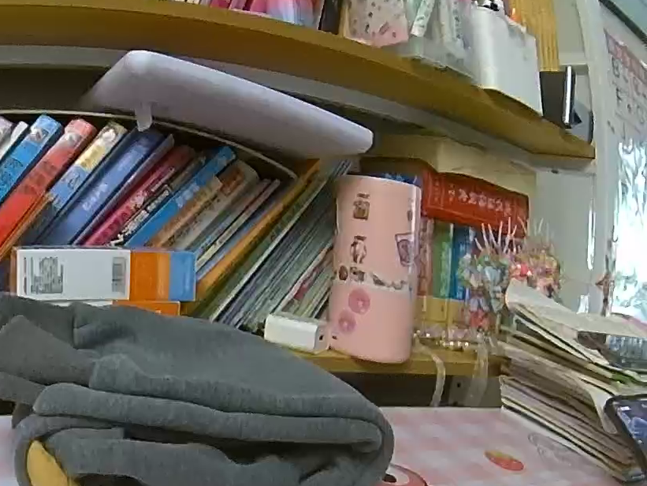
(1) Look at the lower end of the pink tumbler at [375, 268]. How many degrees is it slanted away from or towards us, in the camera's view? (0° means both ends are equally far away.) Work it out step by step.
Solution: Ends: lower [365, 359]; upper [378, 177]
Axis, upper to lower (right, down, forward): (-0.09, 1.00, 0.01)
Result: 2° away from us
